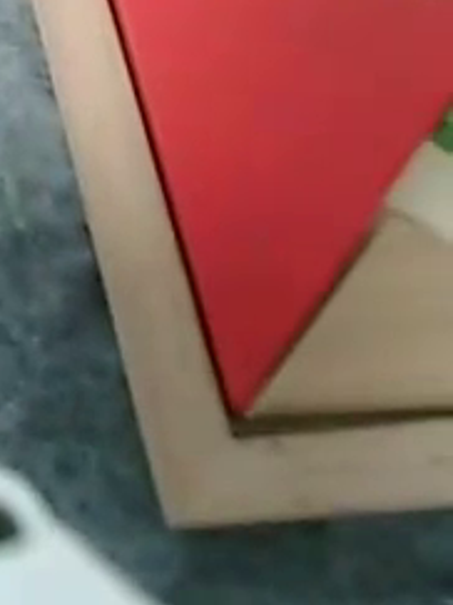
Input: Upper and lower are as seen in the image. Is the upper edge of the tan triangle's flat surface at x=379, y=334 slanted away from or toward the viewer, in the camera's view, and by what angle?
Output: away from the viewer by 8°
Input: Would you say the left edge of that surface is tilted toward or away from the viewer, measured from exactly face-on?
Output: toward the viewer
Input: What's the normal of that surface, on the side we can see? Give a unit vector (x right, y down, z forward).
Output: (0.10, -0.15, -0.98)
